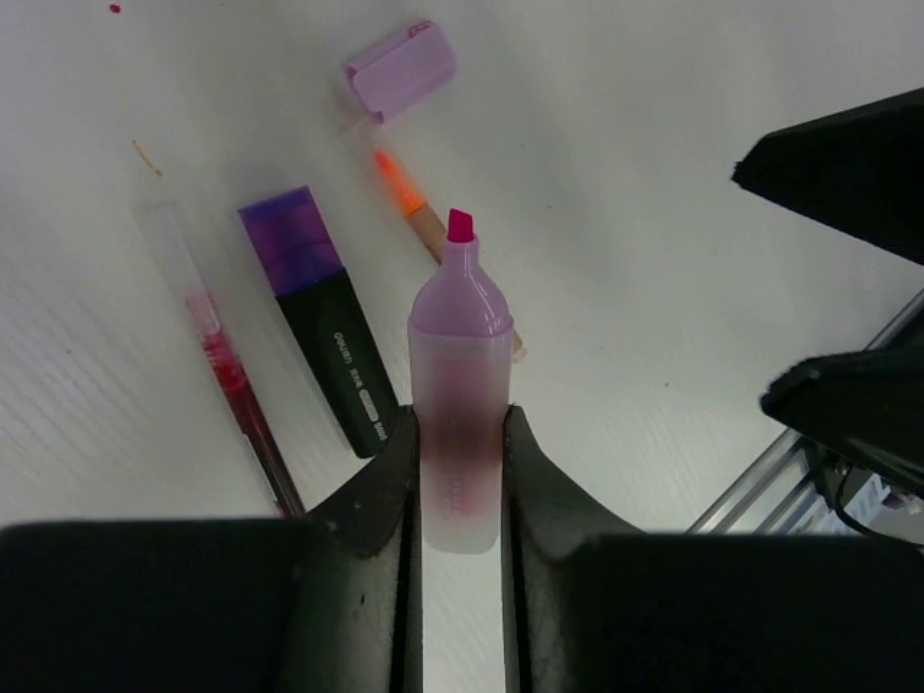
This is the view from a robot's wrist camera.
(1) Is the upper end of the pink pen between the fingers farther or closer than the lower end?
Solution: Closer.
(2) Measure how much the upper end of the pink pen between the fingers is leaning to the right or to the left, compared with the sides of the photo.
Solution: 1 degree right.
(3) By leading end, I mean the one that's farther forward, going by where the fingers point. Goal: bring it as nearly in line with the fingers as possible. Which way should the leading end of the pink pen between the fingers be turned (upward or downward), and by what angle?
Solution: Turn it 70 degrees down.
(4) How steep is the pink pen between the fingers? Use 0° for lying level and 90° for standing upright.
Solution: 19 degrees.
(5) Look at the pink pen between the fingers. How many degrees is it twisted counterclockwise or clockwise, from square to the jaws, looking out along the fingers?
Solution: 2 degrees CW.
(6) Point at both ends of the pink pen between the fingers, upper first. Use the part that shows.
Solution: column 464, row 210 and column 459, row 553
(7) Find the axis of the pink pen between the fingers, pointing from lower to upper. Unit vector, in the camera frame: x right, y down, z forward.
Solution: [0.01, -0.87, -0.50]
